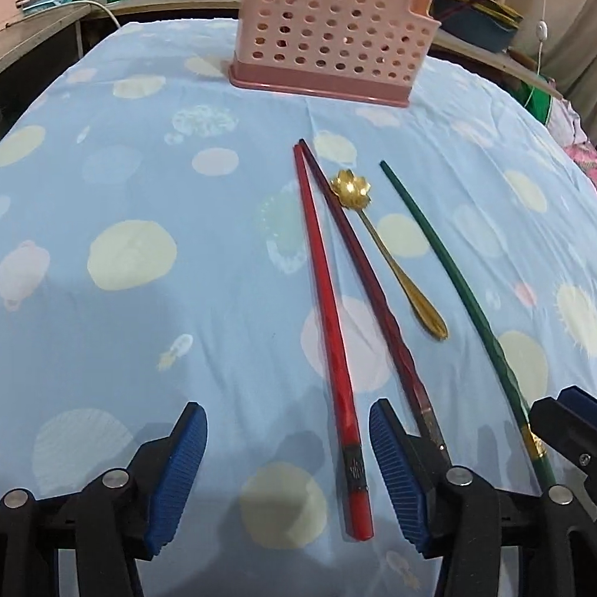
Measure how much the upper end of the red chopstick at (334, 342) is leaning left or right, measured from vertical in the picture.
Left by 10 degrees

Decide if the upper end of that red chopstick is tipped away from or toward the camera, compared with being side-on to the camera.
Away

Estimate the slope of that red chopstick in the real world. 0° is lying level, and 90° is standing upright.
1 degree

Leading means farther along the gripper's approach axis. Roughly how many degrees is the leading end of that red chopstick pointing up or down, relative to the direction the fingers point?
Up by 44 degrees

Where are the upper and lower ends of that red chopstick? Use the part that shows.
(295, 145) and (362, 540)

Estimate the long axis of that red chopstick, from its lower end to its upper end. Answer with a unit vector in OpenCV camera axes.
[-0.11, -0.84, 0.53]

